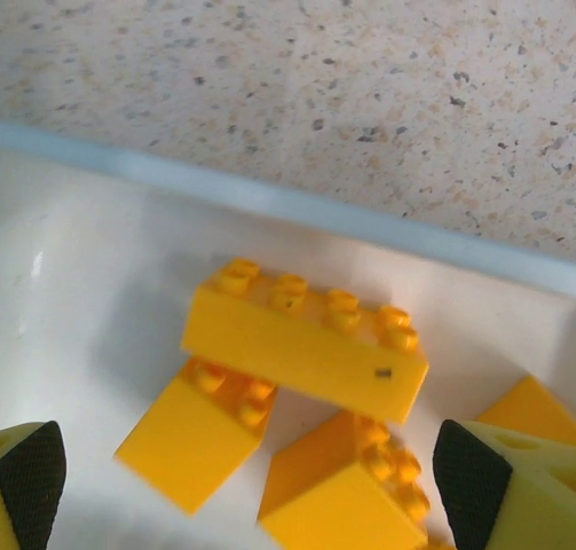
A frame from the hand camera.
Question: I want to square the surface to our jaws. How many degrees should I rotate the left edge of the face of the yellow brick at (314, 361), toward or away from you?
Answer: Turn it 11° toward me

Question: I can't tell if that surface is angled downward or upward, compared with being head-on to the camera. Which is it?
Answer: Down

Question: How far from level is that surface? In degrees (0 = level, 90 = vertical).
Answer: 1°

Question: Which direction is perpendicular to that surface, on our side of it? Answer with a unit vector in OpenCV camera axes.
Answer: x=-0.10, y=0.18, z=-0.98

